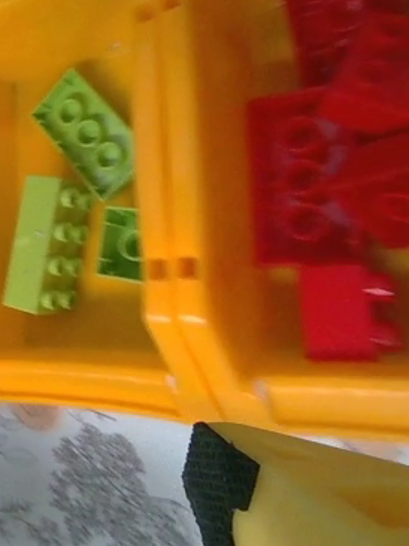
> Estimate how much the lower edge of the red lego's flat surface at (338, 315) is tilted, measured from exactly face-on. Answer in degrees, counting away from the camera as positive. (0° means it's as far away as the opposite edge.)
0
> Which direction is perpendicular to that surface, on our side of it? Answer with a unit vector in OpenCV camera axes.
[-0.30, -0.05, -0.95]
